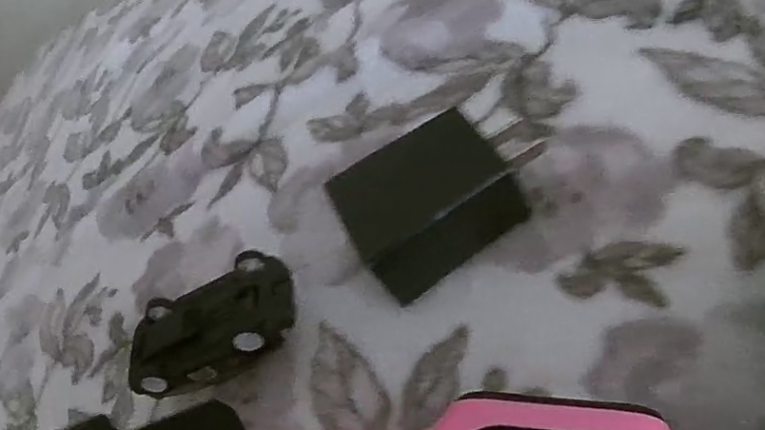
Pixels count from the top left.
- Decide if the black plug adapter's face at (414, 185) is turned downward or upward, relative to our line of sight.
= Up.
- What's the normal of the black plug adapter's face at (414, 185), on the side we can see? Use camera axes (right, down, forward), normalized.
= (-0.38, -0.55, -0.75)
